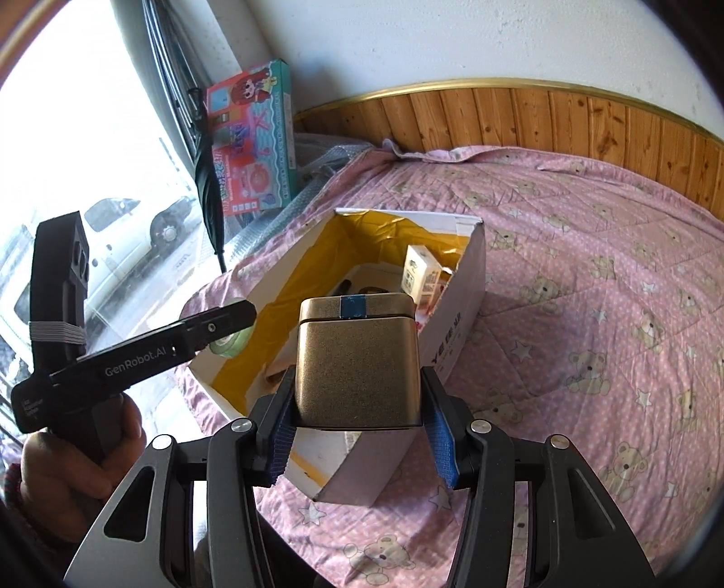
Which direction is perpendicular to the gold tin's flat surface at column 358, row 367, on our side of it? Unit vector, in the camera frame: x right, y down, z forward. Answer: x=-0.12, y=-0.41, z=-0.90
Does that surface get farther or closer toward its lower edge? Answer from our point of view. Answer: Closer.
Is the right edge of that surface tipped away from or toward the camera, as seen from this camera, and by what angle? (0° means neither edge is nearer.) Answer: 8 deg toward.
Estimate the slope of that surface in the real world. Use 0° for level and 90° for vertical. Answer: 23 deg.
